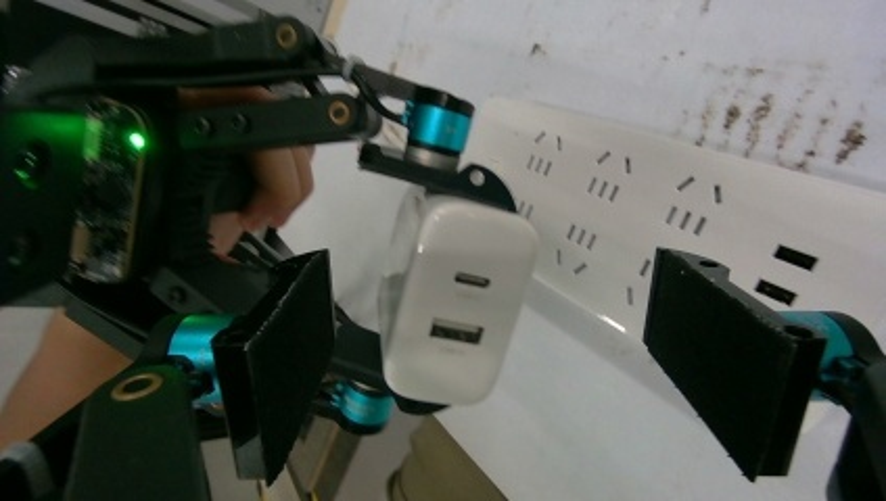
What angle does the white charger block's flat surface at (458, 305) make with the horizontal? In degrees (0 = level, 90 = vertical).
56 deg

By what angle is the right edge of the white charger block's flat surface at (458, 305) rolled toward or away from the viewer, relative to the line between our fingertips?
Away by 5 deg

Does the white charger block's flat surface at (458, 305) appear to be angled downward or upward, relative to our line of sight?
Down

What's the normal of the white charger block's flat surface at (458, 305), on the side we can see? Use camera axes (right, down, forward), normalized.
(0.09, 0.24, -0.97)

